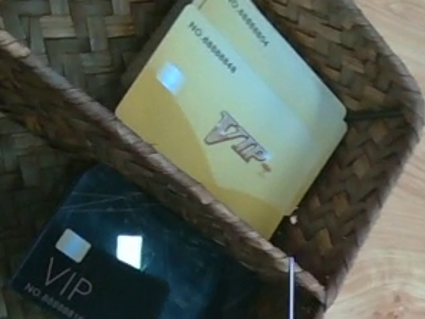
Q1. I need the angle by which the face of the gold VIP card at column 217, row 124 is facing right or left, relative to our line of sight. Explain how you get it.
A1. Normal (right, down, forward): x=0.49, y=-0.02, z=-0.87
Result: right by 30 deg

